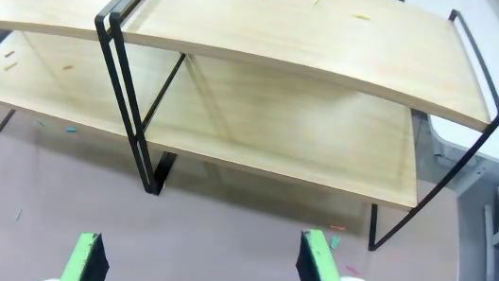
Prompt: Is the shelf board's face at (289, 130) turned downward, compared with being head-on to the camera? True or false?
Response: False

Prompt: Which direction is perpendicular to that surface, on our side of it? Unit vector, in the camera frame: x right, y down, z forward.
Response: x=0.10, y=-0.60, z=-0.79

